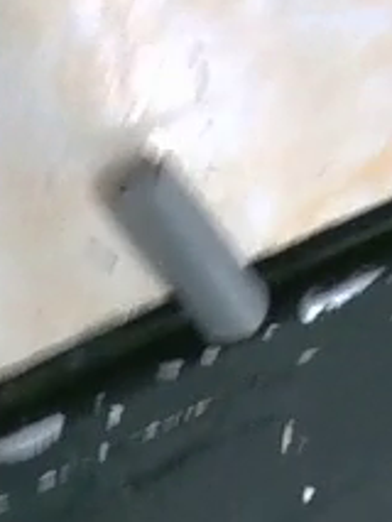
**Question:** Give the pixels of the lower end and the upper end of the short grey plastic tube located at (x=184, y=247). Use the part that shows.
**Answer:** (x=248, y=336) and (x=115, y=152)

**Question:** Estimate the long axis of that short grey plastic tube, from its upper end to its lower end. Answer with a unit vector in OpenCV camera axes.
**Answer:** x=0.58, y=0.78, z=0.23

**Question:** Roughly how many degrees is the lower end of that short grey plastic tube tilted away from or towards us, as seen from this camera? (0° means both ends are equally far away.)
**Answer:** away from us by 12°

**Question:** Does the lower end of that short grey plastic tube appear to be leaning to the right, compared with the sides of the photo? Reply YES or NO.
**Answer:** YES

